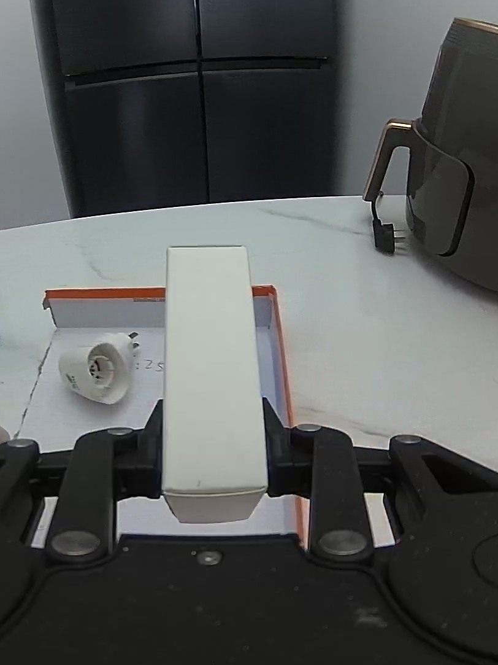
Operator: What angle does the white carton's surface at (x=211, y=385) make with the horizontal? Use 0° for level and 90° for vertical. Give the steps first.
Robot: Normal (right, down, forward): x=0.09, y=-0.52, z=-0.85
Up: x=0.01, y=-0.73, z=-0.69
Result: 16°
